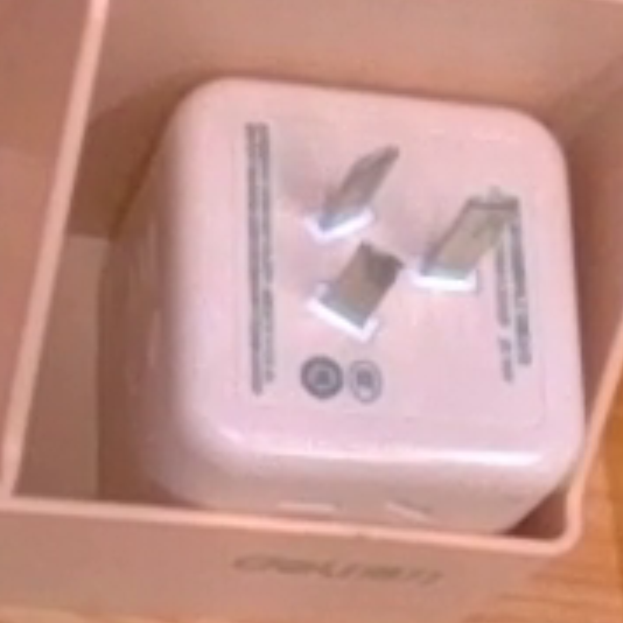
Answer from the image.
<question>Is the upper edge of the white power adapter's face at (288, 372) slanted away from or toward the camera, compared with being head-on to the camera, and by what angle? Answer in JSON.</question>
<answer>{"direction": "away", "degrees": 20}</answer>
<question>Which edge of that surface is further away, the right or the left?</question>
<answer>the right edge</answer>
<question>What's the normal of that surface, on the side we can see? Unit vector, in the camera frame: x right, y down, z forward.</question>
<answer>x=0.26, y=-0.35, z=-0.90</answer>
